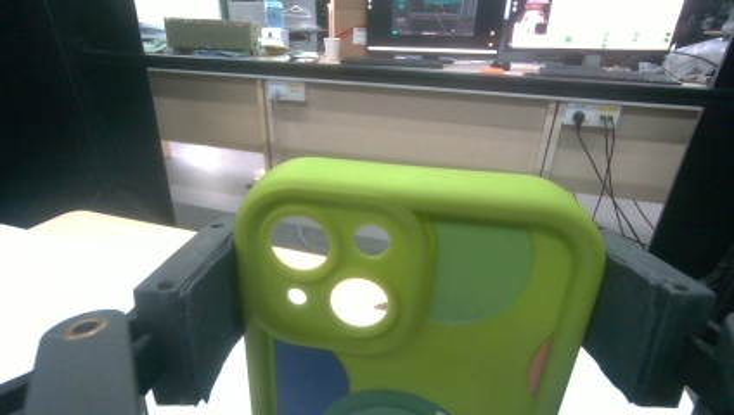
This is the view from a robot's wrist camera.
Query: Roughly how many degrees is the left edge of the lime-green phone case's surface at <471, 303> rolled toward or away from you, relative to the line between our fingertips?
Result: 6 degrees away from me.
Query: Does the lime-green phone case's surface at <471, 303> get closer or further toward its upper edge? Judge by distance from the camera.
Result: Closer.
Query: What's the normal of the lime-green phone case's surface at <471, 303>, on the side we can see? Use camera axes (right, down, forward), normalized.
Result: (-0.10, 0.30, -0.95)
